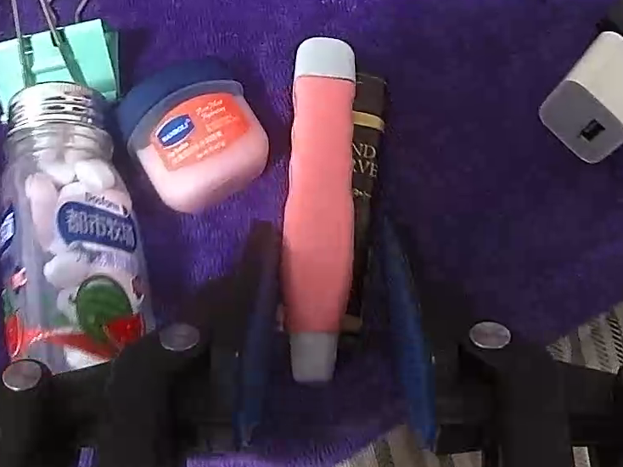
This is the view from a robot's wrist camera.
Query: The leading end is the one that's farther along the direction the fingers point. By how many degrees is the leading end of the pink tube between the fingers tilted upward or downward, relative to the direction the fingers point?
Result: Up by 44°.
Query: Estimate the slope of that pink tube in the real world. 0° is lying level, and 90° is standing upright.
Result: 5°.
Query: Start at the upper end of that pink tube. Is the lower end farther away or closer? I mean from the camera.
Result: Closer.
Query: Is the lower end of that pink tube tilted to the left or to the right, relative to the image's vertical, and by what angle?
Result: Left by 3°.
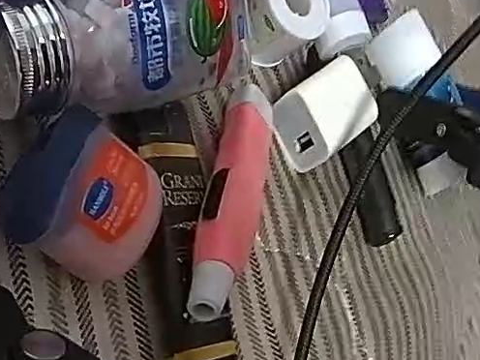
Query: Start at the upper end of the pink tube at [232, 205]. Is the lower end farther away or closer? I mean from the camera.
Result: Closer.
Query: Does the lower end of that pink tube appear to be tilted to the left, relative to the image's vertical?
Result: Yes.
